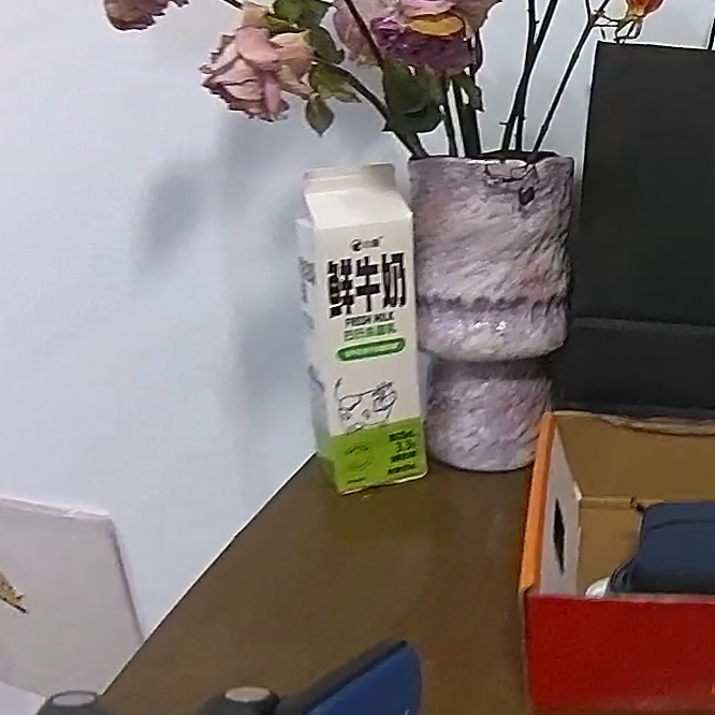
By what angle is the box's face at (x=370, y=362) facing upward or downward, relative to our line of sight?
15° down

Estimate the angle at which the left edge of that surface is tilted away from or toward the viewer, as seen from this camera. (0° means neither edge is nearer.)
17° toward

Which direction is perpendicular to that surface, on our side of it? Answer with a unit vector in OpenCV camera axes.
(0.26, 0.24, -0.94)

